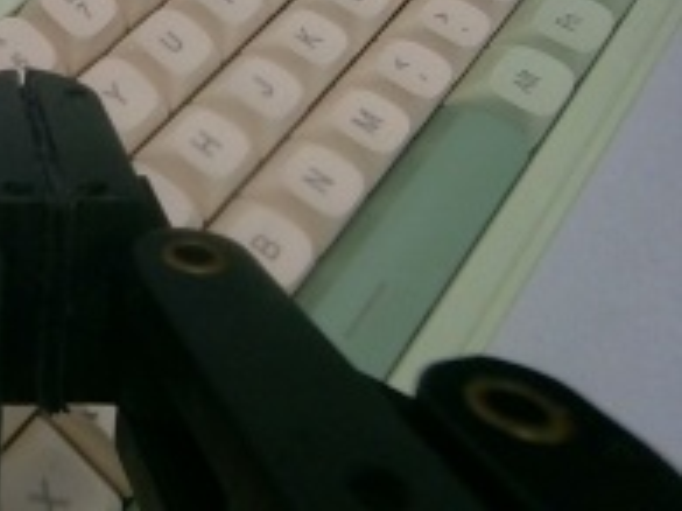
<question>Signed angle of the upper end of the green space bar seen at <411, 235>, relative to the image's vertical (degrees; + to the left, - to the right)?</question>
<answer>-34</answer>
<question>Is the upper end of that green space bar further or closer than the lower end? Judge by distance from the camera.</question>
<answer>Further</answer>
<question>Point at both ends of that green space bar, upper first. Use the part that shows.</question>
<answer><494, 114> and <332, 350></answer>
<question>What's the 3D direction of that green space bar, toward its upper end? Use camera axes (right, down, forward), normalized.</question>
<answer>[0.45, -0.65, 0.61]</answer>
